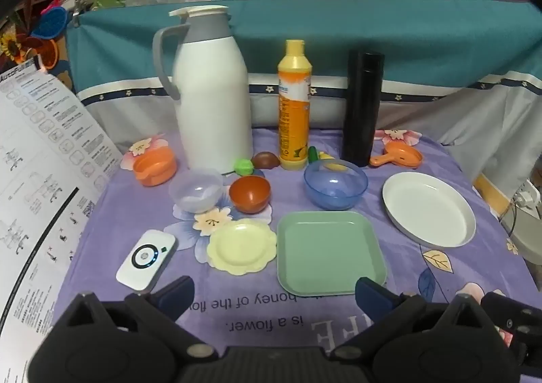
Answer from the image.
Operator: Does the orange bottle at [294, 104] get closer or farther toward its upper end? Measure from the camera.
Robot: closer
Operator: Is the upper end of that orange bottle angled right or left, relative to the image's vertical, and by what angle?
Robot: 1 degree right
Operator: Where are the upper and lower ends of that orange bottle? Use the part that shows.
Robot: [295, 39] and [293, 169]
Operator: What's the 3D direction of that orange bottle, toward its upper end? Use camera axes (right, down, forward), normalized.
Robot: [-0.03, -0.81, -0.59]
